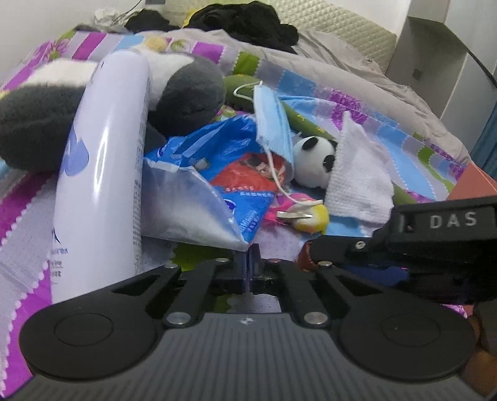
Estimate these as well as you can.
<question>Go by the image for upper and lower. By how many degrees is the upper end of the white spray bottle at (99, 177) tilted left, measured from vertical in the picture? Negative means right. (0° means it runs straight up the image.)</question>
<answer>-7</answer>
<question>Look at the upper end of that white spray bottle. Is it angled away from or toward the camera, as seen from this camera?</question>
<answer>away</answer>
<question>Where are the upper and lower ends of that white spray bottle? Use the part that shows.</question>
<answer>(130, 51) and (98, 306)</answer>
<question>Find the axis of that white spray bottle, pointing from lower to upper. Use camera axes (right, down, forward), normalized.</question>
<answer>(-0.16, -0.93, 0.34)</answer>
